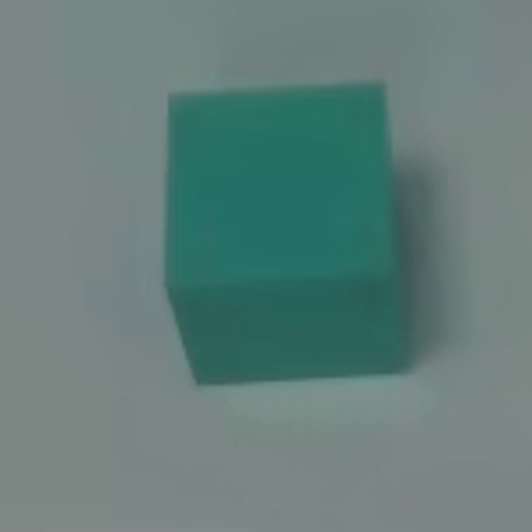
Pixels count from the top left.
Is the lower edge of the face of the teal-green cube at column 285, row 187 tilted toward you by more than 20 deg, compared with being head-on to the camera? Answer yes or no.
Yes
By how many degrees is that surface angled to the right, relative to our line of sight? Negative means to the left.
-6
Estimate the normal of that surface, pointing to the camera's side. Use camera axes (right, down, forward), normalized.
(-0.10, -0.49, -0.86)
